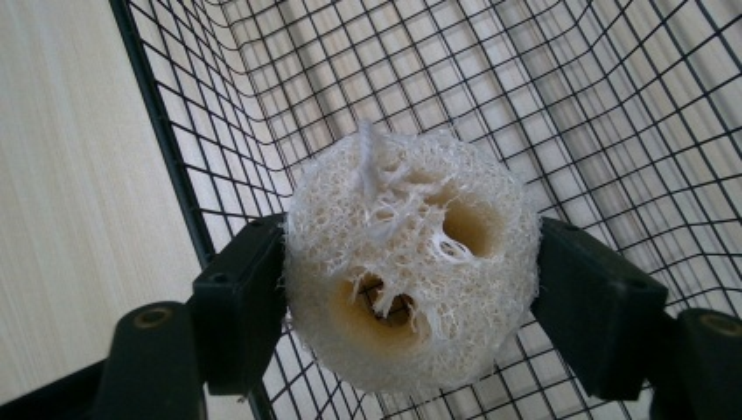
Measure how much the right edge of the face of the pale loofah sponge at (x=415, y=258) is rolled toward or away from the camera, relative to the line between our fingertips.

1° toward

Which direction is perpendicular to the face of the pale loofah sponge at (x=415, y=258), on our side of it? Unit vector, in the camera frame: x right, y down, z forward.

[-0.01, 0.05, -1.00]

